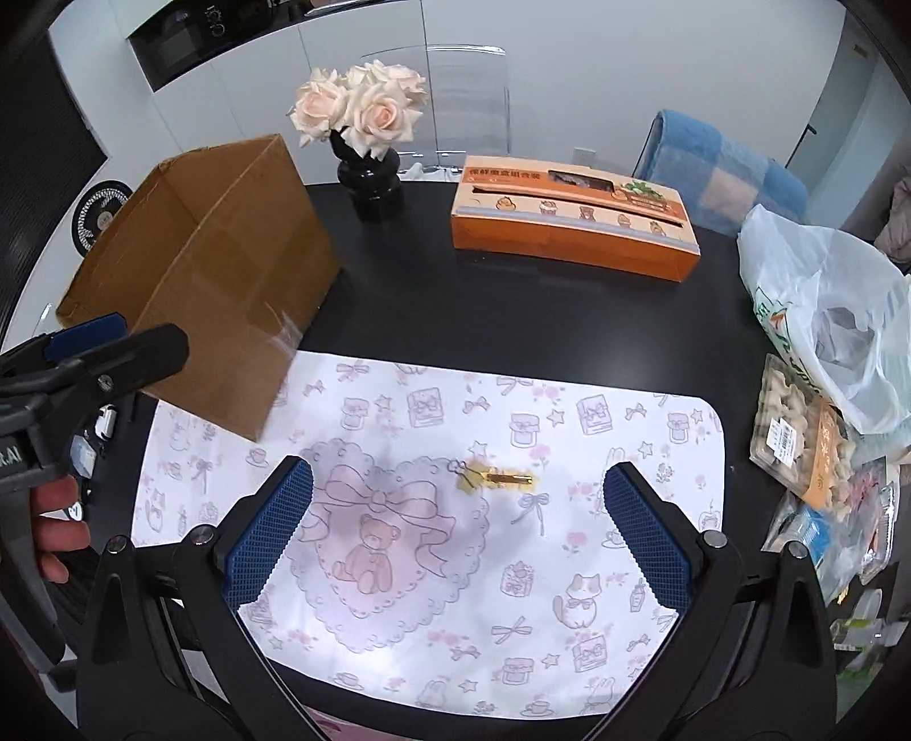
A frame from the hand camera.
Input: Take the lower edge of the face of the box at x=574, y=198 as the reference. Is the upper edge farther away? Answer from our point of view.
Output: Yes
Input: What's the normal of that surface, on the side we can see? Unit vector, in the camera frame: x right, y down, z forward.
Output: (-0.06, -0.35, -0.93)
